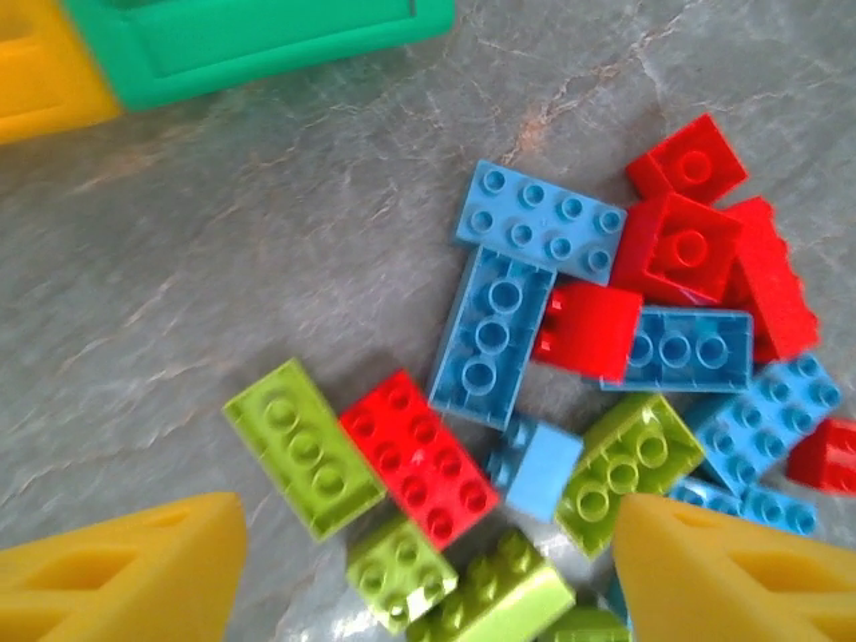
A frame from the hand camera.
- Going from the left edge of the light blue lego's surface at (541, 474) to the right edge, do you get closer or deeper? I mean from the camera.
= deeper
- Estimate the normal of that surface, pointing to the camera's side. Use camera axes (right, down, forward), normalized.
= x=0.11, y=-0.02, z=-0.99
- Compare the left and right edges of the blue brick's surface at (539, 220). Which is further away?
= the right edge
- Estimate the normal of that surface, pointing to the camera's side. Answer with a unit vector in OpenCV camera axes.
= x=0.12, y=0.00, z=-0.99
